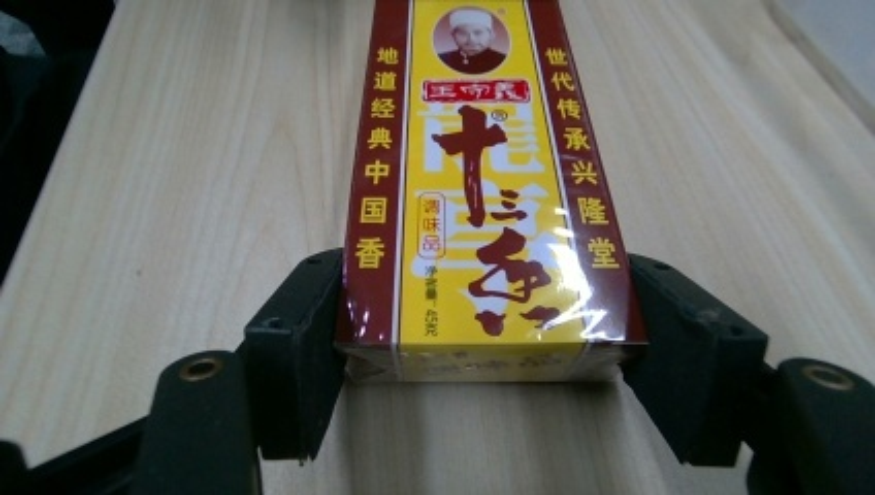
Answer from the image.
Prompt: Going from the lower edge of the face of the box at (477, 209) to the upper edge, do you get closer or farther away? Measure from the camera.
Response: Farther away

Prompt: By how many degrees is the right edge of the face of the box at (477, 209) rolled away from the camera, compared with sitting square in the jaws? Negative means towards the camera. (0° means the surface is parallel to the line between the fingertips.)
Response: 0

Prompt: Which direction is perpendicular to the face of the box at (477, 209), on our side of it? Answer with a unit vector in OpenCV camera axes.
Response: x=0.01, y=-0.47, z=-0.88

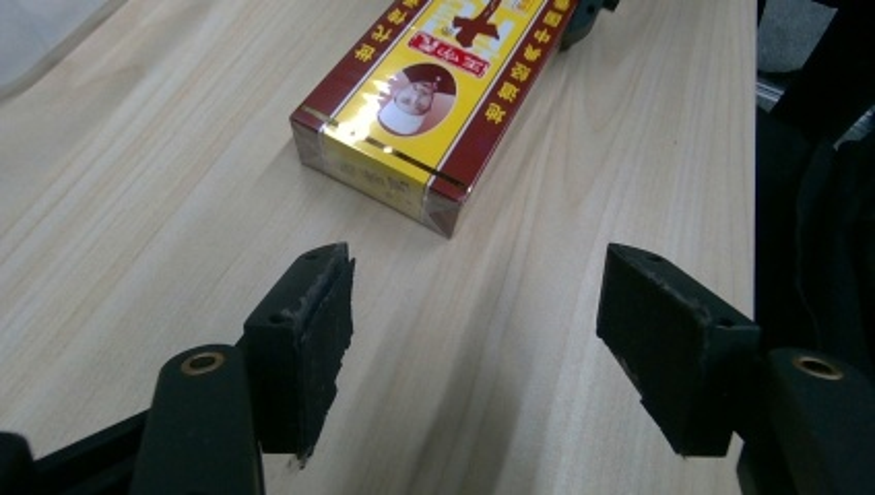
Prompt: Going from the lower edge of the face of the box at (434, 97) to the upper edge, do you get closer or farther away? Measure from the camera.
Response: Farther away

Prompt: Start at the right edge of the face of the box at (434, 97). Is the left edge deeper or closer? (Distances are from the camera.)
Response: Closer

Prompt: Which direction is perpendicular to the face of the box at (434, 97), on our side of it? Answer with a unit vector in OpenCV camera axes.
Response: x=0.13, y=-0.42, z=-0.90

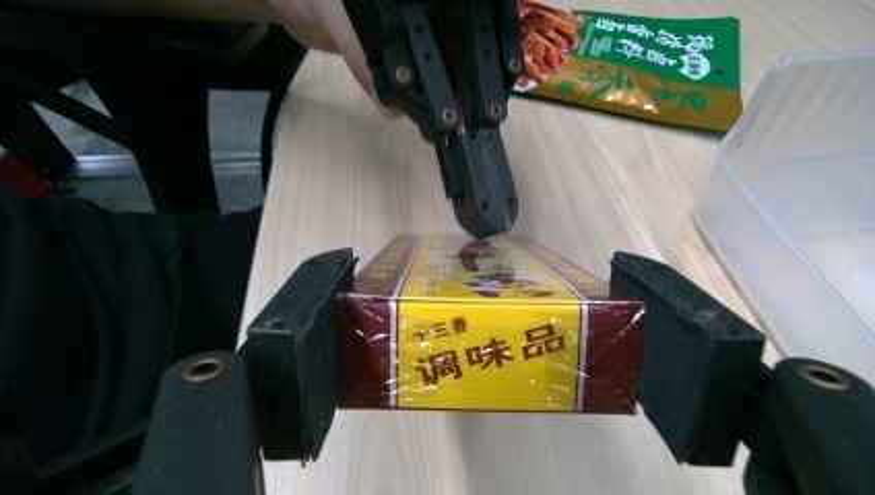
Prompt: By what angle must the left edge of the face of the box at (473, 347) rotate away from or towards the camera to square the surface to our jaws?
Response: 0°

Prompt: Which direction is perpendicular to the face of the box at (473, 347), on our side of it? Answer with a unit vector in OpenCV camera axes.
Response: x=0.00, y=0.17, z=-0.98

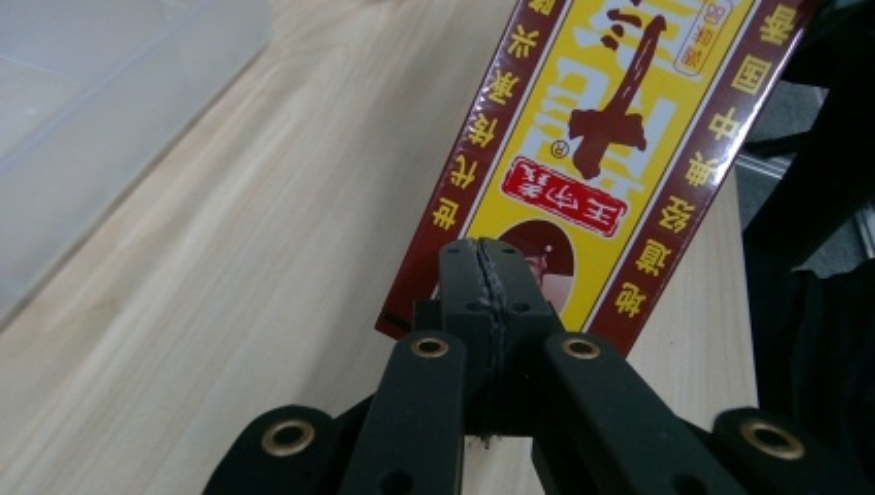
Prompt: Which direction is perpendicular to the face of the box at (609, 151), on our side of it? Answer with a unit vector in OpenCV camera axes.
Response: x=-0.20, y=0.14, z=-0.97

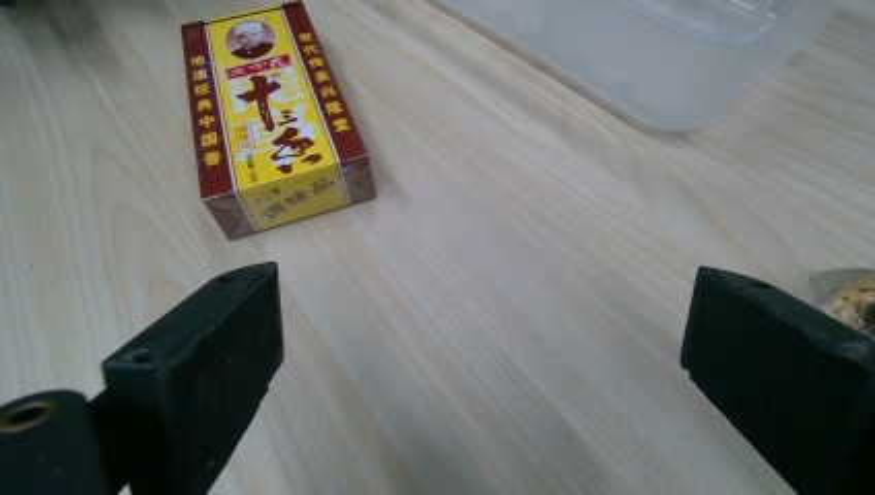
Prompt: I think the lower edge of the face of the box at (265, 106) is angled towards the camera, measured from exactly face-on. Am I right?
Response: Yes

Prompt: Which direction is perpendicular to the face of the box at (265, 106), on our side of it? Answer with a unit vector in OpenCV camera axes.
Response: x=-0.01, y=-0.56, z=-0.83

